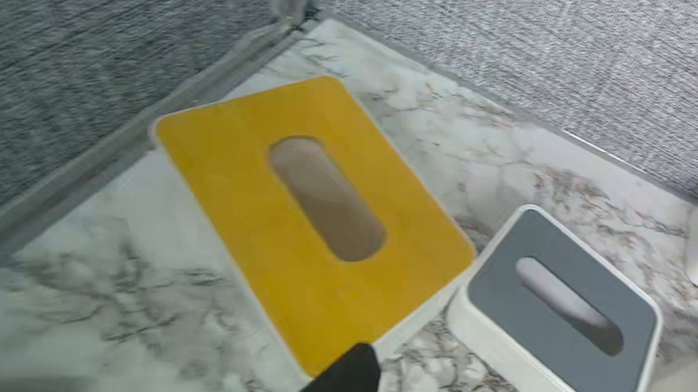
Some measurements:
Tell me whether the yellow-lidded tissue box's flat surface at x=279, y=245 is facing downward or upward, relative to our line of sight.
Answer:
Up.
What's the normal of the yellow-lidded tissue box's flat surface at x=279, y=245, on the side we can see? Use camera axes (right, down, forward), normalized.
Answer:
x=0.03, y=-0.48, z=-0.88
